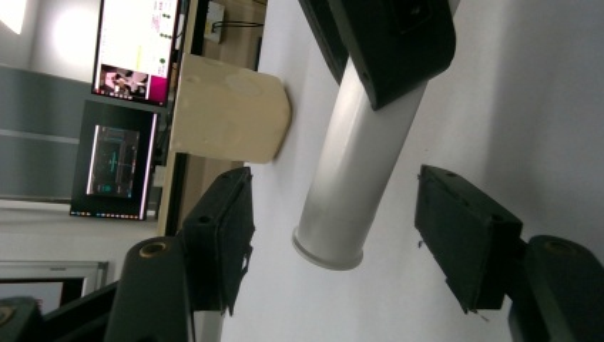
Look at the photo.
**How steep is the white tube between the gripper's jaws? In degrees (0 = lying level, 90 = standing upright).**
2°.

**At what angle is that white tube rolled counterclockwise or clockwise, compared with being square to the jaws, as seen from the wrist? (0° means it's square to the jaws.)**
17° clockwise.

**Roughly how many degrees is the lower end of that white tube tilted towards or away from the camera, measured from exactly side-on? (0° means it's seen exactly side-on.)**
16° away from the camera.

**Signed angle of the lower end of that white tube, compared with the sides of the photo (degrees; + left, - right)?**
21

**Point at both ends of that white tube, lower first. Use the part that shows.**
(317, 264) and (390, 72)

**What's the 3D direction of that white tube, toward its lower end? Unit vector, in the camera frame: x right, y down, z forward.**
x=-0.30, y=0.91, z=0.30

